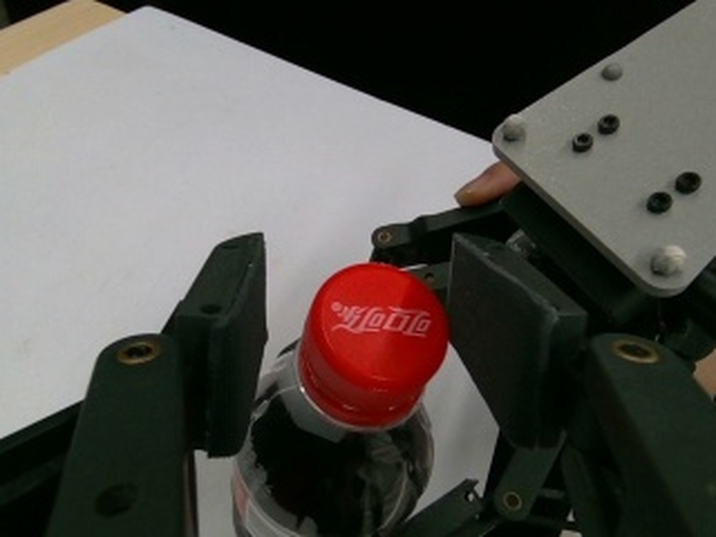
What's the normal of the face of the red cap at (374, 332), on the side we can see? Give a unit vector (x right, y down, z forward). [0.16, -0.54, -0.82]
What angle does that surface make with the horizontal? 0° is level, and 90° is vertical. 6°
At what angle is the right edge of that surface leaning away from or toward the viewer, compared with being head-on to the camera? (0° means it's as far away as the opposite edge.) 12° away from the viewer
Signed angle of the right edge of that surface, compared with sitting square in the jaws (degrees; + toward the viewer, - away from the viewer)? -6
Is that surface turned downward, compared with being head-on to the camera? No
